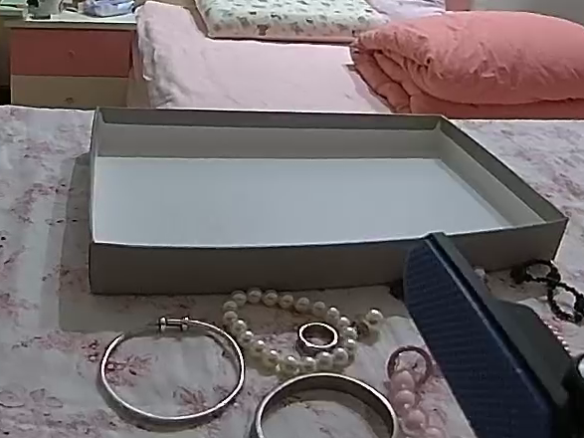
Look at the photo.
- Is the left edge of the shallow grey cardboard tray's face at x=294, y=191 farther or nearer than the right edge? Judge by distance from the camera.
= nearer
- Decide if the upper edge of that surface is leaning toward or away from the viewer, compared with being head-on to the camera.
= away
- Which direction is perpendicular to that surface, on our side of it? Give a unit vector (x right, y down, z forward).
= (0.15, -0.85, -0.51)
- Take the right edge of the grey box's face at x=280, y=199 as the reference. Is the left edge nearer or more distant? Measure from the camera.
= nearer
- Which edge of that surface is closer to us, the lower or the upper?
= lower
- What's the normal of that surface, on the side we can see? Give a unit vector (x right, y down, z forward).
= (0.15, -0.85, -0.51)
